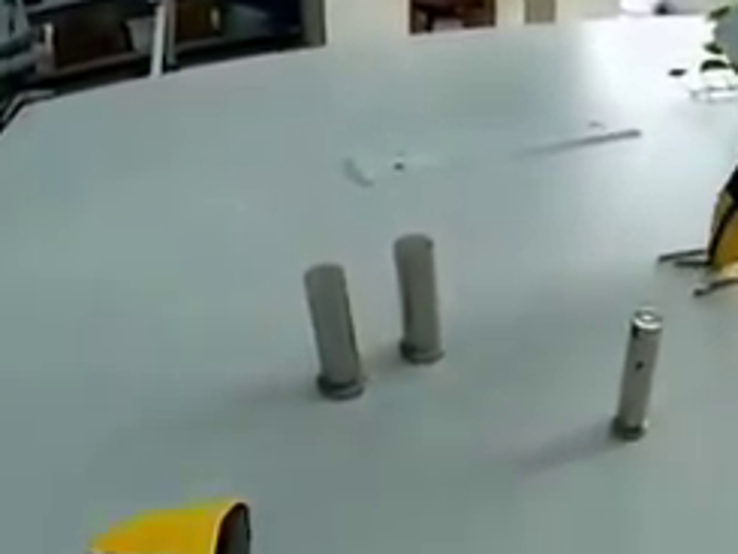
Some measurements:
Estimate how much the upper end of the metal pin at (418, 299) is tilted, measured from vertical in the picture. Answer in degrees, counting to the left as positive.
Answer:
5
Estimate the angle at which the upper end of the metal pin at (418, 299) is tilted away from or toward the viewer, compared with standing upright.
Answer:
away from the viewer by 1°
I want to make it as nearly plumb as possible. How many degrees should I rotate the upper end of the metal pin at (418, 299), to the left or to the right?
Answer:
turn it to the right by 1°
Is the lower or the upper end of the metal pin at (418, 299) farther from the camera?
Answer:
the lower end
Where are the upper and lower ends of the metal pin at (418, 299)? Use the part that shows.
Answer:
(412, 235) and (424, 363)
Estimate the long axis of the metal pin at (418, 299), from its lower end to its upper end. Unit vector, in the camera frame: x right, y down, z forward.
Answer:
(-0.11, -0.86, -0.50)
